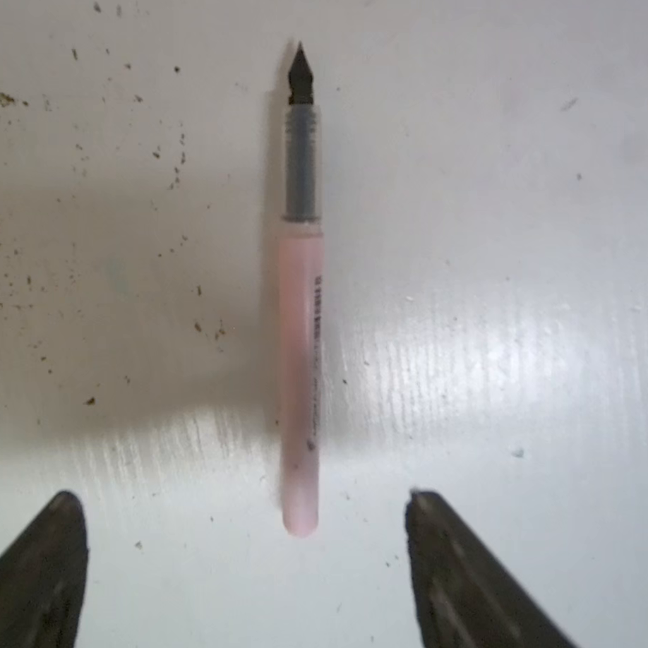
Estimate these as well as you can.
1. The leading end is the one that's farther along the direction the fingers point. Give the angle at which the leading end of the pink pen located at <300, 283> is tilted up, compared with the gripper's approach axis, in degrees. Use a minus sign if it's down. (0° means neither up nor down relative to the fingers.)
74
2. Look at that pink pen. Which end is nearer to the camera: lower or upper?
upper
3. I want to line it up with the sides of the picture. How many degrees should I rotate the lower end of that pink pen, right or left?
turn it 1 degree right
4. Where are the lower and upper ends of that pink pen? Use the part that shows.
<298, 536> and <303, 45>
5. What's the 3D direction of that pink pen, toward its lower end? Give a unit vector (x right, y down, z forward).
x=-0.03, y=0.95, z=0.32
